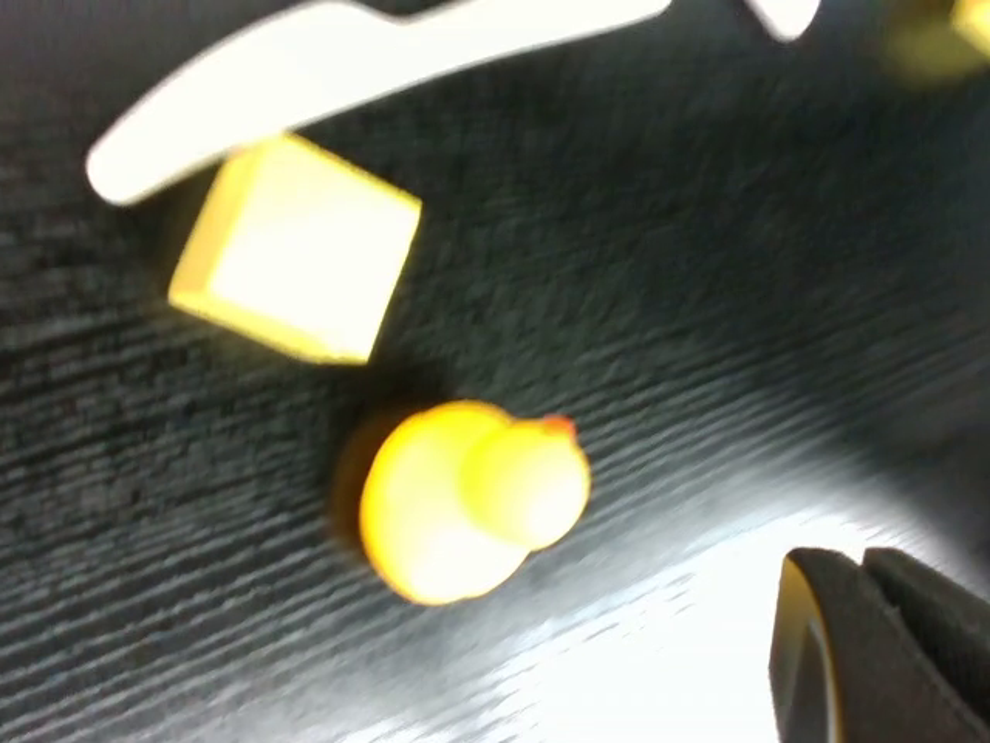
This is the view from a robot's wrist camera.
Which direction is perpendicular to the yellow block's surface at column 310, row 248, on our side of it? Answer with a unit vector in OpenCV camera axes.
[0.51, -0.05, -0.86]
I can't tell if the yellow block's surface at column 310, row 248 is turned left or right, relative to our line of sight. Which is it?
Right.
